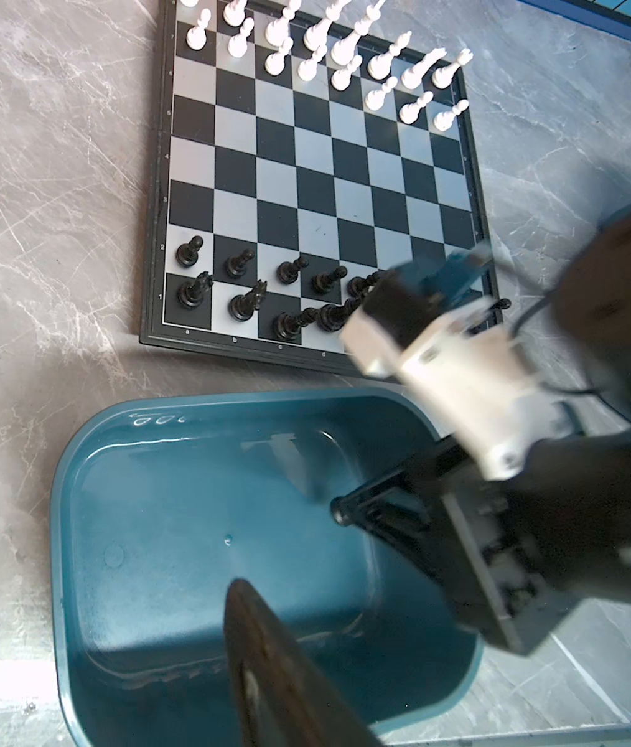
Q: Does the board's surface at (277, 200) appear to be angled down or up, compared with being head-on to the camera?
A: Up.
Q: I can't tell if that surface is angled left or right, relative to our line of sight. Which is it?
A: Right.
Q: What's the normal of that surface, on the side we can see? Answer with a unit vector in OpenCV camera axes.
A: (0.61, -0.21, -0.76)
